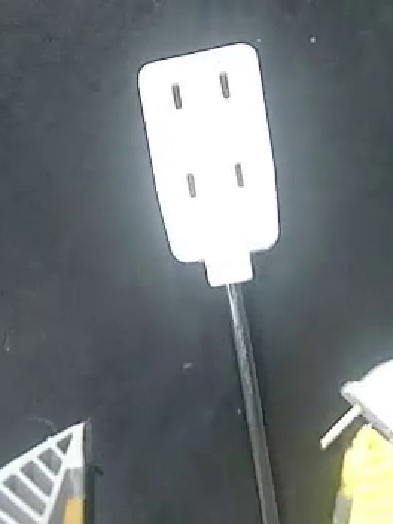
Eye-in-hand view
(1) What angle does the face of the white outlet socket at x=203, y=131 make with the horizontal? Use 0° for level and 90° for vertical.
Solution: 6 degrees
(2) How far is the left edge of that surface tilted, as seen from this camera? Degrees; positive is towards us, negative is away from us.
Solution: -1
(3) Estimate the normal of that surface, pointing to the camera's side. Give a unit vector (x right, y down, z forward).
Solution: [-0.03, 0.08, -1.00]
